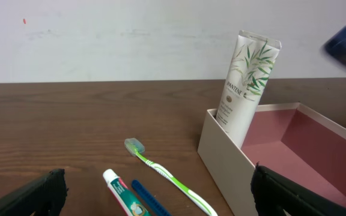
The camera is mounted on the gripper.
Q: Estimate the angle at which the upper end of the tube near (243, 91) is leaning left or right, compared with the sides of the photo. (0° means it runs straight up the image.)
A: 16° right
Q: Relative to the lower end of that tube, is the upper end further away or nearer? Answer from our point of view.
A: nearer
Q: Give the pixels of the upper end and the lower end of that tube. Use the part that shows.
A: (260, 32) and (228, 144)
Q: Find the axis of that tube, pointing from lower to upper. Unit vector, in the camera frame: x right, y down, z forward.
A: x=0.14, y=-0.92, z=-0.37
